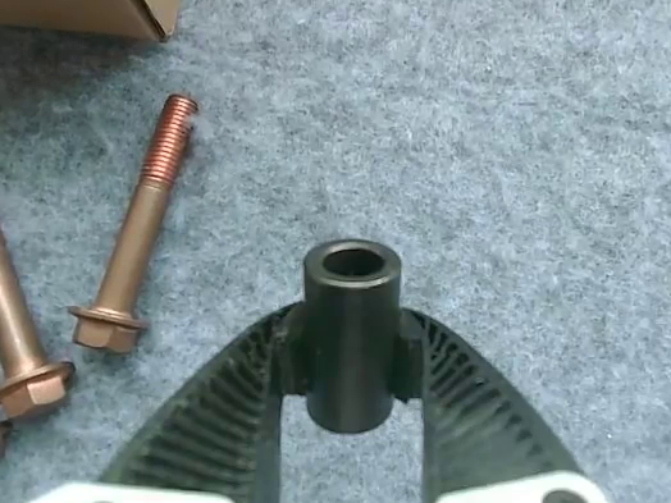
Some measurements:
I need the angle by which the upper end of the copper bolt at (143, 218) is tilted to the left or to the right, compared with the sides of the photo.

to the right by 18°

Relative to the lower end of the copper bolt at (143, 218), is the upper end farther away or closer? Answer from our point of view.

farther away

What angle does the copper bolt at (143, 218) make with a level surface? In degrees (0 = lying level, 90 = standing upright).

4°

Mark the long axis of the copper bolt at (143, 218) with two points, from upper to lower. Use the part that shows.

(183, 96) and (101, 349)

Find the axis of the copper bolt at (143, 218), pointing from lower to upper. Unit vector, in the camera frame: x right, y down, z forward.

x=0.21, y=-0.96, z=0.19

